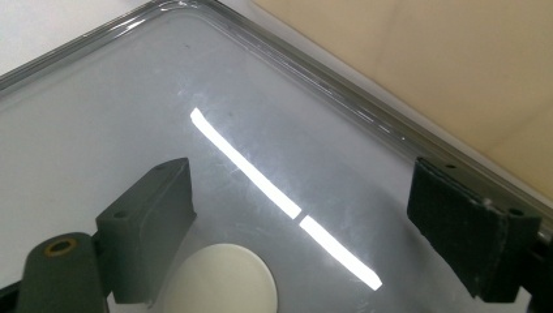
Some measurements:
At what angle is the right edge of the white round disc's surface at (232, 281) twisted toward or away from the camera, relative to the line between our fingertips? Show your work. Normal (right, down, forward): (-0.02, -0.47, -0.88)
Line between the fingertips: (1.00, 0.01, 0.01)
Result: toward by 2°
